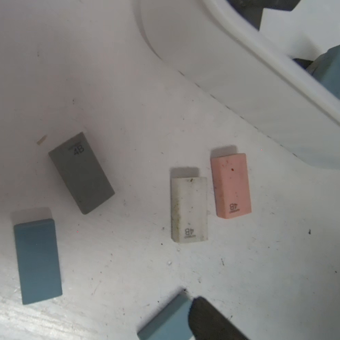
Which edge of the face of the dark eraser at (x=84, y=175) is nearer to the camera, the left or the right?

The left edge.

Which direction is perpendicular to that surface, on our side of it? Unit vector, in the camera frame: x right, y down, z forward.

(0.56, 0.01, -0.83)

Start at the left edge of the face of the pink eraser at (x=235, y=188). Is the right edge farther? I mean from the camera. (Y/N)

Y

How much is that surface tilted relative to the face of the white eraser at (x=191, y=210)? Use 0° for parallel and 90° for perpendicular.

0 degrees.

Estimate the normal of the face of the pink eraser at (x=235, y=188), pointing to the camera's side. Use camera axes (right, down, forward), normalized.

(0.56, 0.00, -0.83)

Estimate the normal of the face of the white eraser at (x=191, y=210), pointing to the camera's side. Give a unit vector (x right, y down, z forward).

(0.56, -0.01, -0.83)

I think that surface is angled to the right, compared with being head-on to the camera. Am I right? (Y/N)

Y

